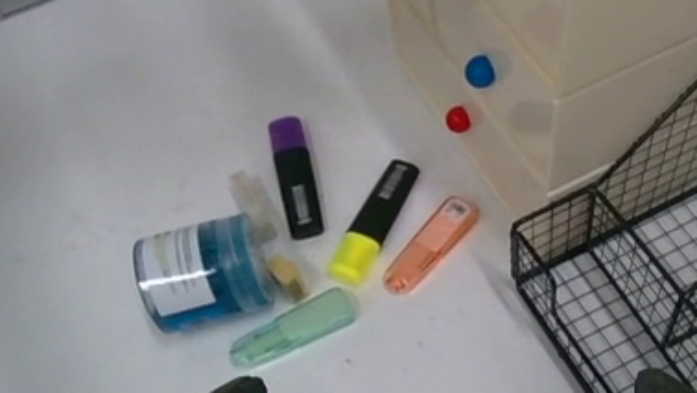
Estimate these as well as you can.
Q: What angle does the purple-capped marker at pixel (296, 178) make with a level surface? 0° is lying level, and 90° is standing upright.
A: 3°
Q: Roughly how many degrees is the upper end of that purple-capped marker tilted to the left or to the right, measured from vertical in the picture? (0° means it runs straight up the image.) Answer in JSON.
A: {"direction": "left", "degrees": 12}
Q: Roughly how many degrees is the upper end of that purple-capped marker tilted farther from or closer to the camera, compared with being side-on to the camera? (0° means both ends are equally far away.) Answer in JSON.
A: {"direction": "farther", "degrees": 37}
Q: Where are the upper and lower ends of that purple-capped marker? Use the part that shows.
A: (283, 117) and (308, 238)
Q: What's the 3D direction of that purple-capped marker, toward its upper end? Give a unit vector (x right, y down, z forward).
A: [-0.18, -0.81, 0.56]
